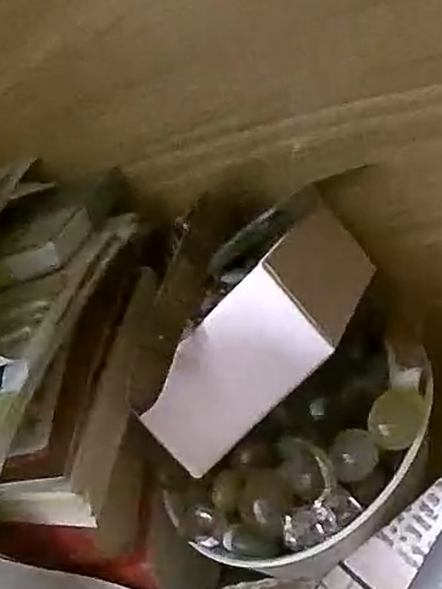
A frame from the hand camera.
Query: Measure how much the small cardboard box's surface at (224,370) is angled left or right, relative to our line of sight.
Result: Left by 17°
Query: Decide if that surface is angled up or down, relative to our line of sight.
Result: Down
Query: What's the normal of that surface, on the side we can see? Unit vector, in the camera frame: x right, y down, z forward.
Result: [-0.27, 0.44, -0.86]
